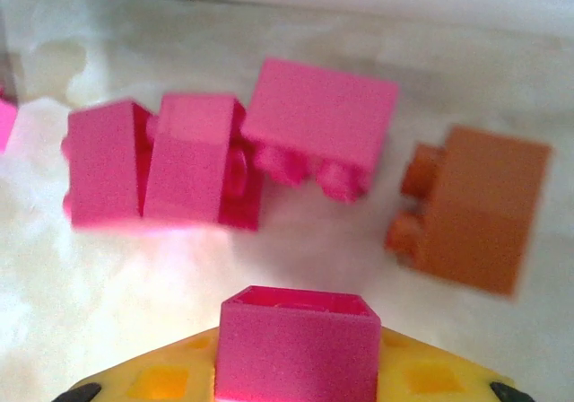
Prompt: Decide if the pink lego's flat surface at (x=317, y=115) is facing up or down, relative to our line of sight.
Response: up

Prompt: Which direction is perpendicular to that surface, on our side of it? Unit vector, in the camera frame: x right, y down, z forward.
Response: x=-0.19, y=-0.18, z=-0.96

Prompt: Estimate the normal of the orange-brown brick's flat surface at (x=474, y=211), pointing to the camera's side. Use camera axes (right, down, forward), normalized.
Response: x=-0.21, y=-0.13, z=-0.97

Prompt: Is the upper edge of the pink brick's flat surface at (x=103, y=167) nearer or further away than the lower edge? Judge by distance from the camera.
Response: further away

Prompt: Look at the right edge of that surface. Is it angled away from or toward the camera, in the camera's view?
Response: toward the camera

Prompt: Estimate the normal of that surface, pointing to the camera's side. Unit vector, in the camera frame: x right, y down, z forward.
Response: x=-0.21, y=-0.17, z=-0.96

